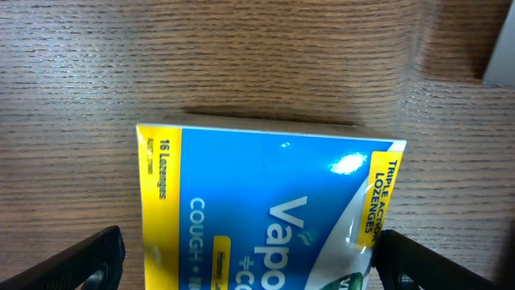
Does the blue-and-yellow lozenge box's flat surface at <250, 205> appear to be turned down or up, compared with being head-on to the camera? Down
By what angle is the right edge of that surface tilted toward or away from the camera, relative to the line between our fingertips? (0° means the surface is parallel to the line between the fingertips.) 3 deg away from the camera
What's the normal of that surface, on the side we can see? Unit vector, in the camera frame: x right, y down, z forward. x=0.06, y=0.24, z=-0.97
